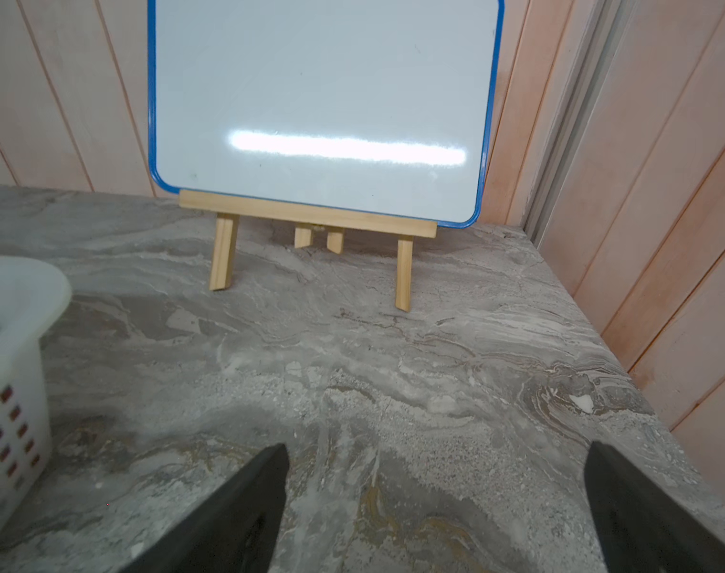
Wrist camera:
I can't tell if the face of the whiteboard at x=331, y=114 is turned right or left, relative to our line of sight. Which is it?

left

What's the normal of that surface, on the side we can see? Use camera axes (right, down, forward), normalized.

[-0.19, 0.09, -0.98]

